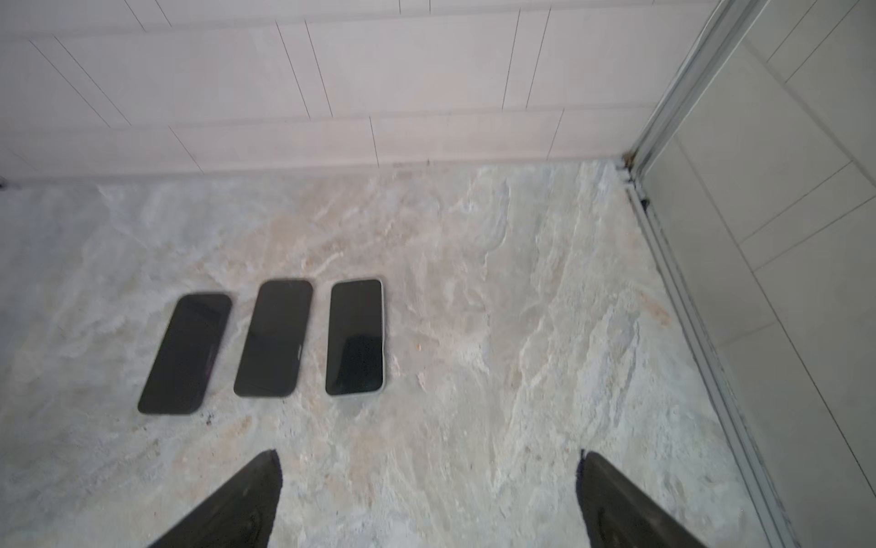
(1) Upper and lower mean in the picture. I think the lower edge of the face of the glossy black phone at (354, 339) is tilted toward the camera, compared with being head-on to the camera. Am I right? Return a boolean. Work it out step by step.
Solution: Normal (right, down, forward): [-0.03, -0.48, -0.88]
Result: true
